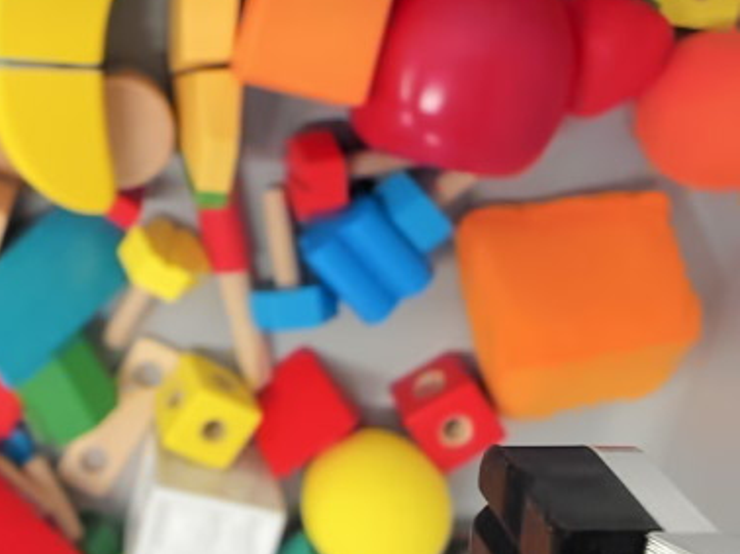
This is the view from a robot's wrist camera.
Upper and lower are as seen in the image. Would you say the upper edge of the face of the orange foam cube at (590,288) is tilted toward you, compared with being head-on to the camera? No.
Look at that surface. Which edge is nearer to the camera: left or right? The left edge.
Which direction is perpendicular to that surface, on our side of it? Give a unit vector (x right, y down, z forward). (0.21, -0.30, -0.93)
